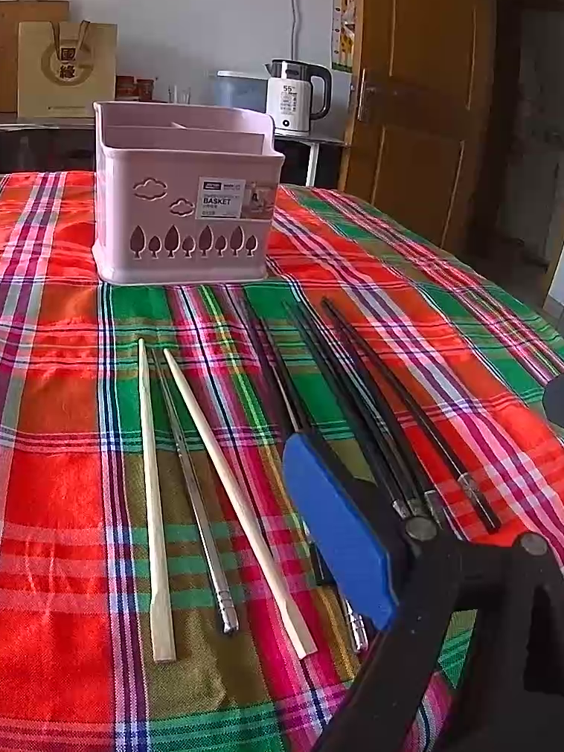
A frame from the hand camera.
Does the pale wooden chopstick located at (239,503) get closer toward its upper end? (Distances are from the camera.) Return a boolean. false
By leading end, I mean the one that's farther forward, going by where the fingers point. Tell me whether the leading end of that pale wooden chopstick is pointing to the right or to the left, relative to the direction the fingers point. to the left
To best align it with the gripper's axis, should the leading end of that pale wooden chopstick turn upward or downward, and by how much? turn it 14° downward
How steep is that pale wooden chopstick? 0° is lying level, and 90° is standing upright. 1°
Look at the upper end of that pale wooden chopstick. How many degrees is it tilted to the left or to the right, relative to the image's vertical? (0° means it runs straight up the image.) 25° to the left
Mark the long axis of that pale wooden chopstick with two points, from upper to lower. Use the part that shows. (165,349) and (309,655)
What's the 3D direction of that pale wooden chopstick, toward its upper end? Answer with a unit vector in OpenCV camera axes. x=-0.46, y=-0.60, z=0.65
